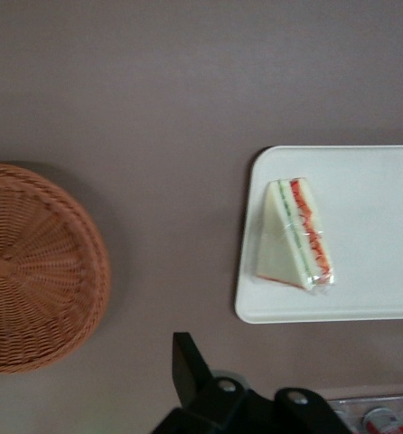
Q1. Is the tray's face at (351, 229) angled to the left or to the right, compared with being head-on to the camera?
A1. to the right

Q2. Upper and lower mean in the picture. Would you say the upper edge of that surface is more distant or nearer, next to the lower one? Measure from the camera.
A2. nearer

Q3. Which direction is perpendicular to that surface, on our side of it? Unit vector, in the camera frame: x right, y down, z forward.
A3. [0.27, 0.31, -0.91]

